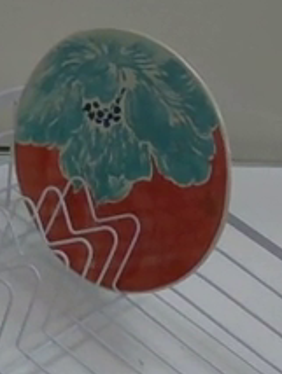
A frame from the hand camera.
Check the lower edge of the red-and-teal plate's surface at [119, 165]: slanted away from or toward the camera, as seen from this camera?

away from the camera

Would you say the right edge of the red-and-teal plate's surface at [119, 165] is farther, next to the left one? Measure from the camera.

nope

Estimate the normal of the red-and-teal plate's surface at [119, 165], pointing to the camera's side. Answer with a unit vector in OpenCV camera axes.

x=-0.55, y=0.17, z=-0.82

